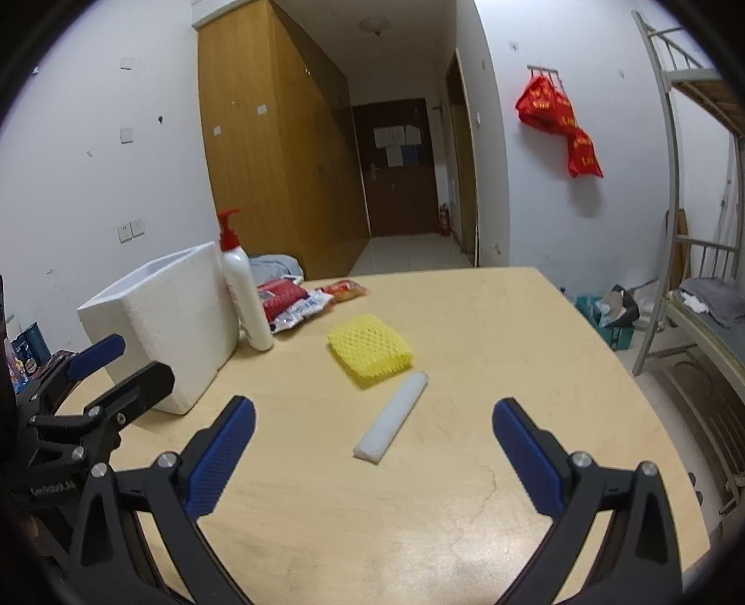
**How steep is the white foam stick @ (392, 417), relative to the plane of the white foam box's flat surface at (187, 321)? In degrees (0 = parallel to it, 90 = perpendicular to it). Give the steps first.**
Ends: upper (421, 371); lower (362, 461)
Axis, lower to upper (right, down, forward): (0.50, -0.44, 0.74)
Other normal: (0.98, -0.06, -0.18)
Result: 23 degrees

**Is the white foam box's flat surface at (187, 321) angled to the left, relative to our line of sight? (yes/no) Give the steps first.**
Normal (right, down, forward): (0.98, -0.06, -0.18)
Result: No

